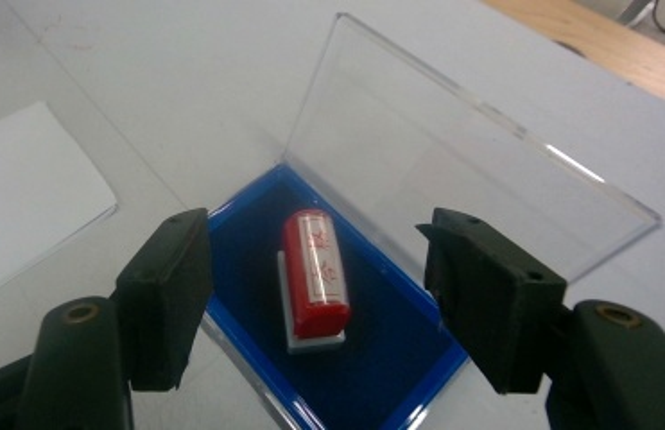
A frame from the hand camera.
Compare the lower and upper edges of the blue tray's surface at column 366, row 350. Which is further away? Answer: The upper edge
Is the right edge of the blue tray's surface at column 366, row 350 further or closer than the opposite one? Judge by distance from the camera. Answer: Further
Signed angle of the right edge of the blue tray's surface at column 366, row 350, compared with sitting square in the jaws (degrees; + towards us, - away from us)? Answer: -1
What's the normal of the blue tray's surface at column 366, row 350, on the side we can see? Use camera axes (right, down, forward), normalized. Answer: [0.13, -0.48, -0.87]
